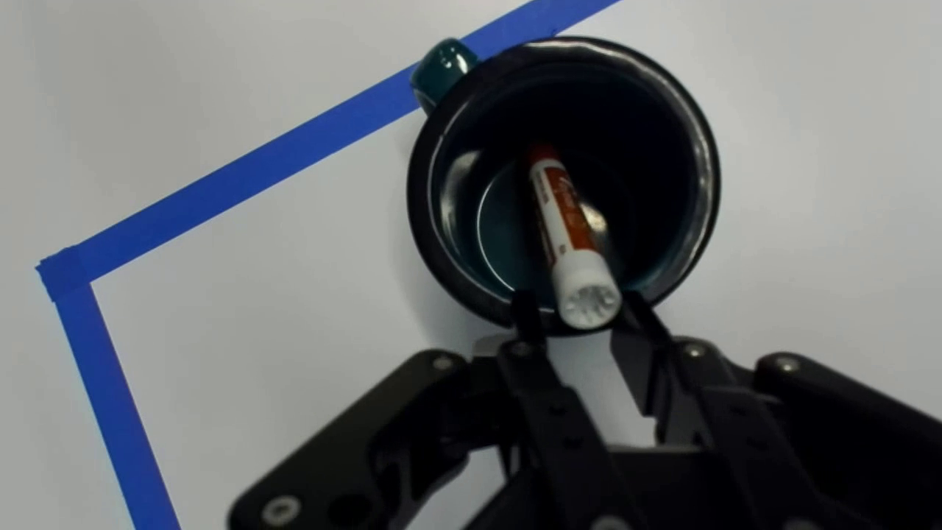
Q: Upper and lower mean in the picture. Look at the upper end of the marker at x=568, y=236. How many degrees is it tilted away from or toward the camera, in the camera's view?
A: 55° away from the camera
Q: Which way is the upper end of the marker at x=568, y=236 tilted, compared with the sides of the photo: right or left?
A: left
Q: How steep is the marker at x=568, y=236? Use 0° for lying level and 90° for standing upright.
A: 44°
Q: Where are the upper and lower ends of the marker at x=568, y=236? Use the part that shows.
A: x=537, y=144 and x=598, y=329
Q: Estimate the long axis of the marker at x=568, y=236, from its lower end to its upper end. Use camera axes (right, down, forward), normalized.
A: [-0.05, -0.62, 0.79]
